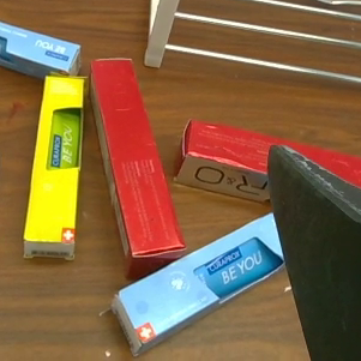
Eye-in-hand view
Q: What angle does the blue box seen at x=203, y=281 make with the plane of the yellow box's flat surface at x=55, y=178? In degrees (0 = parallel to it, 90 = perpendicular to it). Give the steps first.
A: Ends: right x=283, y=235; left x=120, y=329
Axis, left to right (right, down, forward): (0.81, -0.34, 0.47)
Other normal: (0.21, -0.50, -0.84)
Result: 3 degrees.
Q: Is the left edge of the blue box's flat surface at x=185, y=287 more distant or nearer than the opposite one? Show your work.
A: Normal (right, down, forward): (0.24, -0.50, -0.83)
Result: Nearer.
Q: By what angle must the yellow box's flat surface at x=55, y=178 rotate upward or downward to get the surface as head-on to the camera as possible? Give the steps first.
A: Normal (right, down, forward): (0.21, -0.50, -0.84)
Result: Turn it down by 30 degrees.
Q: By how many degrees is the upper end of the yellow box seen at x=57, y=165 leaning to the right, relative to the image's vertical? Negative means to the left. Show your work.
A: Ends: upper x=63, y=76; lower x=50, y=259
Result: 4
